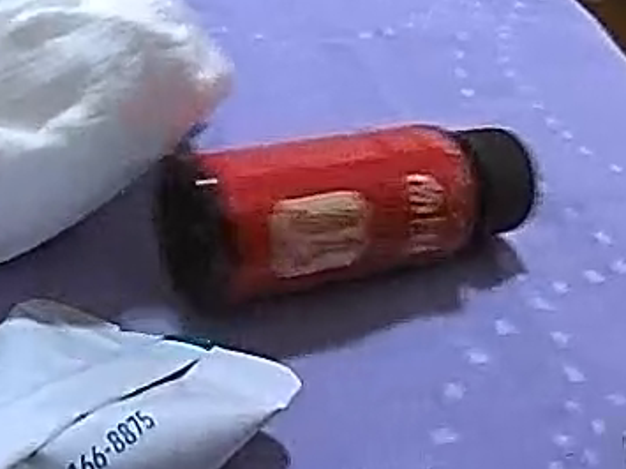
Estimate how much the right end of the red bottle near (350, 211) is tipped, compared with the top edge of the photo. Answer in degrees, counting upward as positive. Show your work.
Ends: right (537, 174); left (161, 250)
Result: 11

